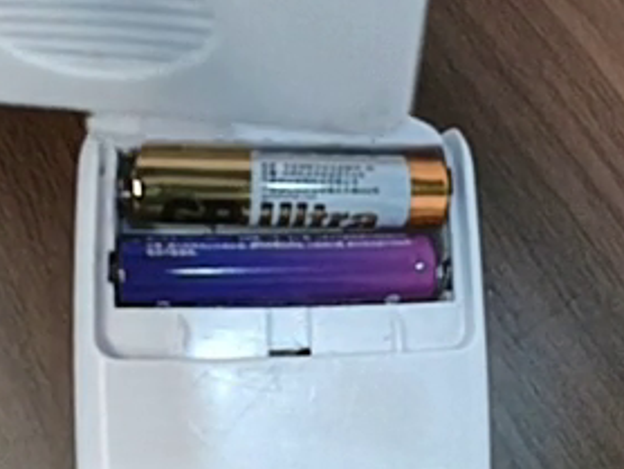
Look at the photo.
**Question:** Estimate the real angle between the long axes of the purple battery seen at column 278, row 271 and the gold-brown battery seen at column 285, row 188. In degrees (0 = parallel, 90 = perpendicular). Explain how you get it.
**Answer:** Ends: left column 115, row 274; right column 441, row 265
Axis, right to left (right, down, forward): (-0.98, 0.02, -0.21)
Other ends: right column 450, row 192; left column 119, row 183
Other axis, left to right: (0.98, 0.02, 0.19)
Result: 2°

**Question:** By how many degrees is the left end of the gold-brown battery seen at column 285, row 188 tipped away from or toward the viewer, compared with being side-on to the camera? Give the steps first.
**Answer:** Ends: left column 119, row 183; right column 450, row 192
Axis, right to left (right, down, forward): (-0.98, -0.02, -0.19)
Result: toward by 9°

